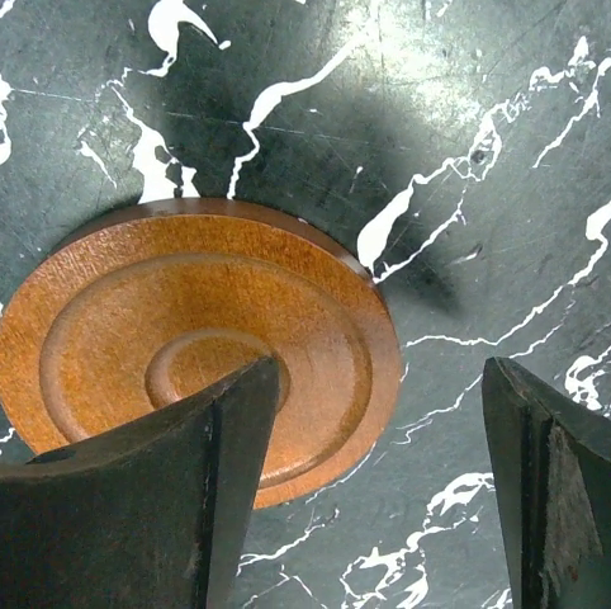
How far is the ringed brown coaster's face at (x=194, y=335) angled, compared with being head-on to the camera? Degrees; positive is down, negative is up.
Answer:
34
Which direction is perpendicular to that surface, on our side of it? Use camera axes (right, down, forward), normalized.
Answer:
x=0.07, y=0.50, z=-0.86
